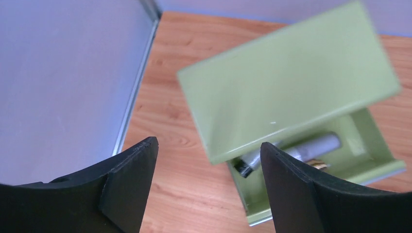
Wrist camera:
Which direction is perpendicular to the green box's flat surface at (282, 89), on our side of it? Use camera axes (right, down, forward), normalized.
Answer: x=-0.09, y=-0.05, z=-0.99
